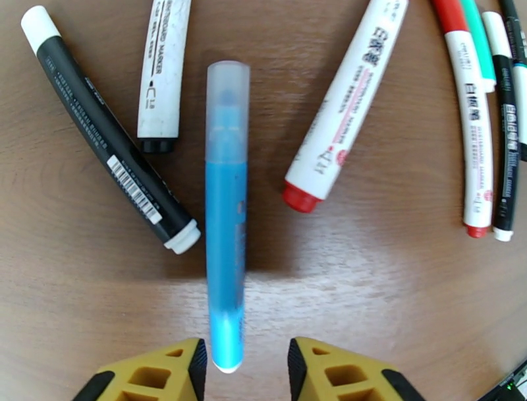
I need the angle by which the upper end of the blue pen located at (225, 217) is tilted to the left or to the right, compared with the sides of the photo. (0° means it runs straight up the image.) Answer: 0 degrees
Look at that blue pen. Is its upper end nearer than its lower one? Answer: Yes
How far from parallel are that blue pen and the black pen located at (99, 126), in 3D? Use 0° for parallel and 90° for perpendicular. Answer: 38 degrees
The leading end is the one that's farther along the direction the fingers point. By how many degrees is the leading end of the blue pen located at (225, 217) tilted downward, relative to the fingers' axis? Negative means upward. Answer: -75
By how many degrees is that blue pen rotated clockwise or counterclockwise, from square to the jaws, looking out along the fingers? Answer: 1 degree clockwise
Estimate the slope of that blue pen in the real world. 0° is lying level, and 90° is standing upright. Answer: 2 degrees
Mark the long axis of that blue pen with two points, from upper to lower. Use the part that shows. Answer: (228, 60) and (228, 373)
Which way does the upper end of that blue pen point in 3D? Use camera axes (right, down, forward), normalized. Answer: [0.03, -0.98, -0.18]
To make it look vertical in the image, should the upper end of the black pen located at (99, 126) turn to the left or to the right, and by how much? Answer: Turn it 34 degrees to the right
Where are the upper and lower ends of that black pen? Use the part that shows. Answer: (31, 7) and (190, 247)
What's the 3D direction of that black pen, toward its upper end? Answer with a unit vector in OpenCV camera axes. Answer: [-0.59, -0.78, -0.20]
